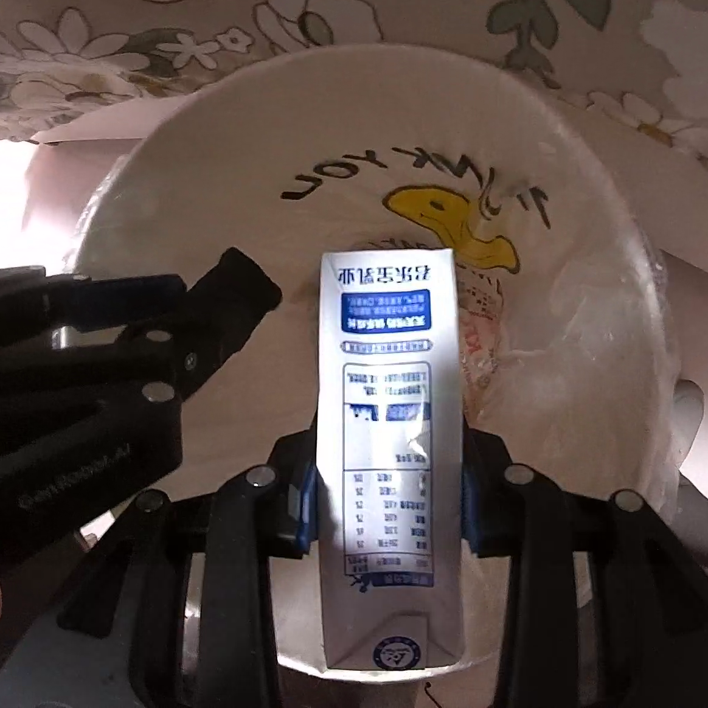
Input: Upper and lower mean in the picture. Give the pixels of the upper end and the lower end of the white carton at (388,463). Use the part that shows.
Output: (383,250) and (394,670)
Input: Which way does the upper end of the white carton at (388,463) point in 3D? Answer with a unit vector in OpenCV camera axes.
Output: (0.00, -0.97, 0.24)
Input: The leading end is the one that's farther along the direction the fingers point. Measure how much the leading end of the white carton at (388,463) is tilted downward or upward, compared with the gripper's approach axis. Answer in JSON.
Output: {"direction": "up", "degrees": 56}
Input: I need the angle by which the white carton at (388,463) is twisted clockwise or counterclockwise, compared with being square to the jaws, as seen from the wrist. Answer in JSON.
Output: {"direction": "CCW", "degrees": 2}
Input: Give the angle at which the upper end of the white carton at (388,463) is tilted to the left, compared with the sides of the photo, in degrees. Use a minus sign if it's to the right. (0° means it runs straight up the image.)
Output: 1
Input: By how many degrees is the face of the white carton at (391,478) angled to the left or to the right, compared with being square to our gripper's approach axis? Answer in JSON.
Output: {"direction": "left", "degrees": 3}
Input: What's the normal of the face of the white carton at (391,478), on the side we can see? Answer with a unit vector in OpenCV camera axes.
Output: (-0.12, -0.24, -0.96)
